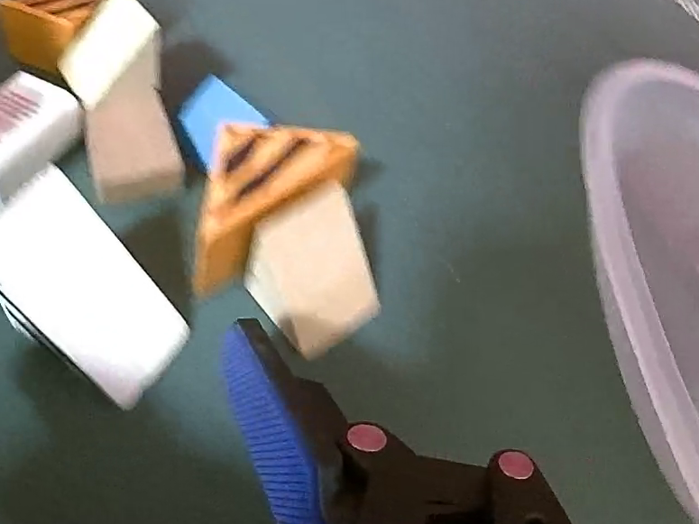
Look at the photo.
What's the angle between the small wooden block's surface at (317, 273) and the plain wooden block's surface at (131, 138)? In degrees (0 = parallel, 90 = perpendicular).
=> 43°
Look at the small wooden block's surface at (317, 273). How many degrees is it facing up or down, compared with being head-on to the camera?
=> 9° down
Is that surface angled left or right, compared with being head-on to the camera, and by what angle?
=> 35° right
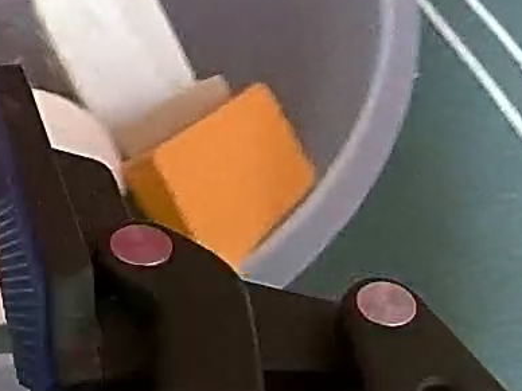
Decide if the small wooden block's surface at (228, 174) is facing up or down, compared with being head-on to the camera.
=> up
